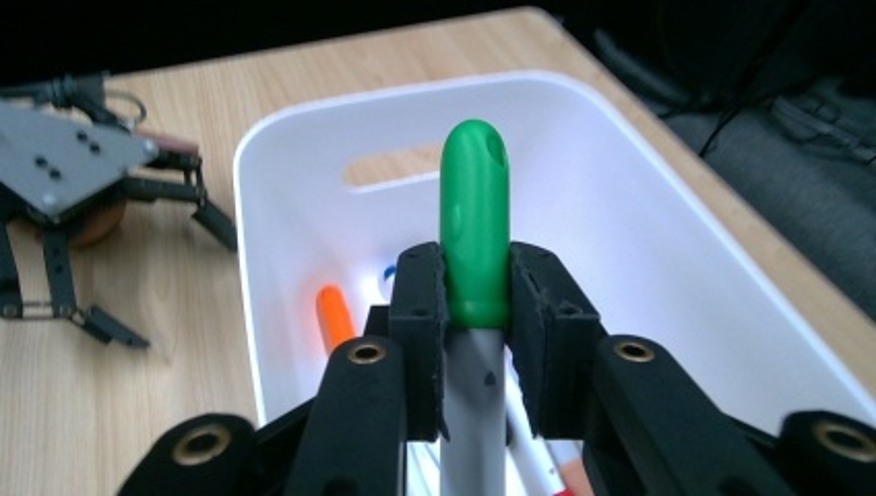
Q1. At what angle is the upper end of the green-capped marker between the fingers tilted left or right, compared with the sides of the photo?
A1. 0 deg

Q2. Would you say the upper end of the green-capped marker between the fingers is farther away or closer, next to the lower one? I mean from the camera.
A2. farther away

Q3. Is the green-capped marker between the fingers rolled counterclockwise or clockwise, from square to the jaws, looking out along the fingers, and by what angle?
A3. clockwise by 1 deg

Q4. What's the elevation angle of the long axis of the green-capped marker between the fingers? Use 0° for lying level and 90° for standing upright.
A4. 20 deg

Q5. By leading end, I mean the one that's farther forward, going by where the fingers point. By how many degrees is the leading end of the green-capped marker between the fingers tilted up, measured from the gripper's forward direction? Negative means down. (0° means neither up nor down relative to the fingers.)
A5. 57

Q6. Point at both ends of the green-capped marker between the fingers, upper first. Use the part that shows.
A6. 475,120 and 476,327

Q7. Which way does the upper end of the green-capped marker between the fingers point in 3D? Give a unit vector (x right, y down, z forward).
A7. x=0.02, y=-0.97, z=0.25

